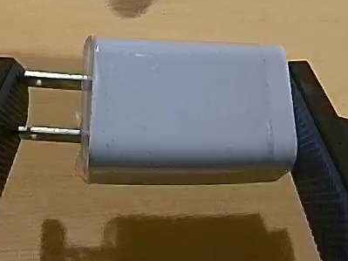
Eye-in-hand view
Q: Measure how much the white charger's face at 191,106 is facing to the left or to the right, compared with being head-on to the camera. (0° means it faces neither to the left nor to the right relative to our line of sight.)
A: to the right by 9 deg
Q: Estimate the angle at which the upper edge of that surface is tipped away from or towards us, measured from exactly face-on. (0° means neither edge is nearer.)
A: away from us by 20 deg
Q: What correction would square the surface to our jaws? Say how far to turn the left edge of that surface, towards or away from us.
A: turn it away from us by 3 deg
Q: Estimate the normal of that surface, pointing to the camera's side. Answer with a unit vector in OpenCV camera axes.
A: (0.11, -0.29, -0.95)
